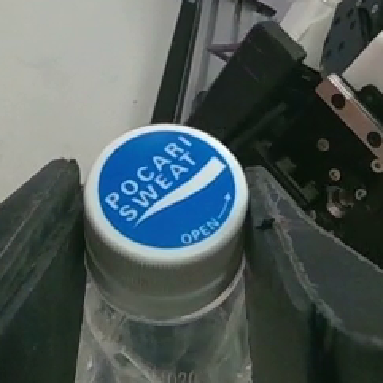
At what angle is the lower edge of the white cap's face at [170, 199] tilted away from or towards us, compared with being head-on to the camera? towards by 32 degrees
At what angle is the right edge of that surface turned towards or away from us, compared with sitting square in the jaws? away by 3 degrees
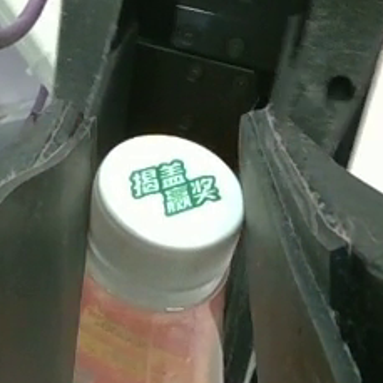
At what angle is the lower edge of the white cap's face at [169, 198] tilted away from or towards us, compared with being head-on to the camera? towards by 37 degrees
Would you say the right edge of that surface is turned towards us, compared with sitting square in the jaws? no
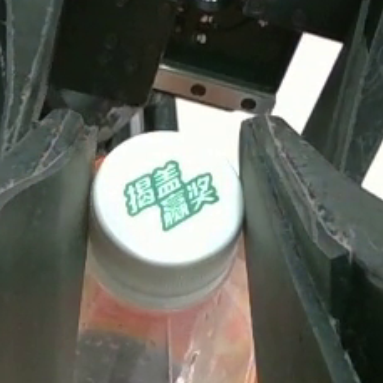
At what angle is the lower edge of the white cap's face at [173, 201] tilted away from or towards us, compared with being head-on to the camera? towards by 21 degrees
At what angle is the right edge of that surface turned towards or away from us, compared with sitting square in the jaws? away by 5 degrees
